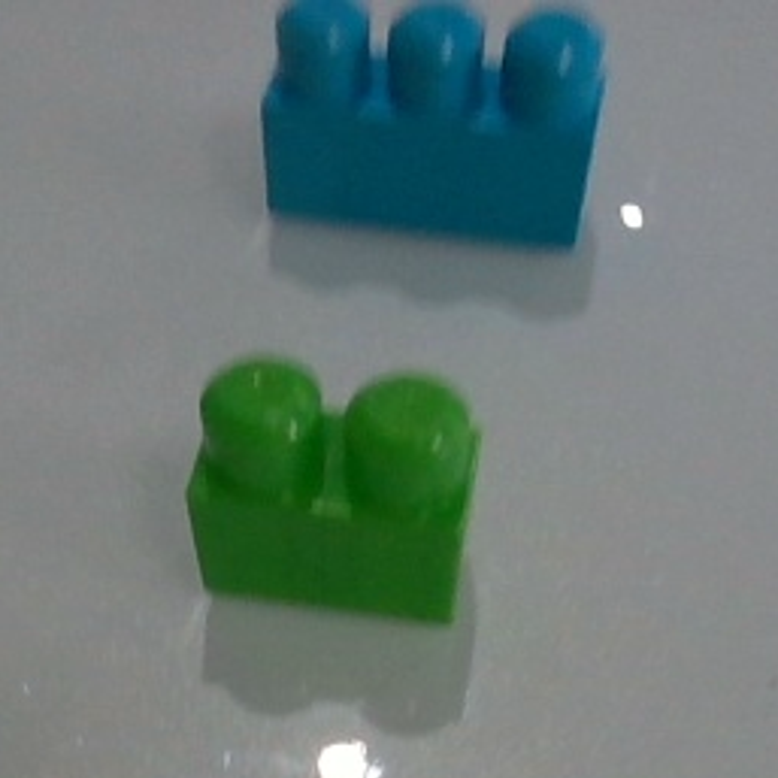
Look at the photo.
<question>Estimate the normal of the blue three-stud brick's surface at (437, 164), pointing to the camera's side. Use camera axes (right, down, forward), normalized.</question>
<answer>x=-0.20, y=0.63, z=-0.75</answer>
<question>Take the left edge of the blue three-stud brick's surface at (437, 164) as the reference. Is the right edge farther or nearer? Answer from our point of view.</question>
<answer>nearer</answer>
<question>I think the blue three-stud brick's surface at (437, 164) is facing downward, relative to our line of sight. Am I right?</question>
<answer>yes</answer>
